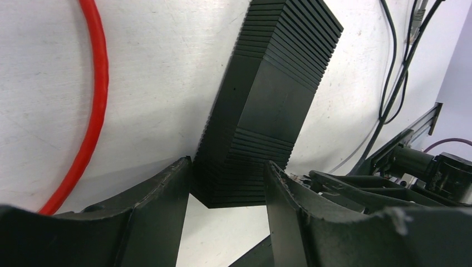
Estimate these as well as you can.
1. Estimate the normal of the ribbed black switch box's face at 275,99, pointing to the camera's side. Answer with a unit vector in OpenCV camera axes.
[0.60, 0.31, -0.74]
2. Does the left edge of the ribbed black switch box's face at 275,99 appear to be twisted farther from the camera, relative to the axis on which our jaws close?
no
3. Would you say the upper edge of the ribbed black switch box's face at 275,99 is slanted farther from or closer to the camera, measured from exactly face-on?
closer
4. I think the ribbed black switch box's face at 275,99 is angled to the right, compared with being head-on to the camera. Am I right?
yes
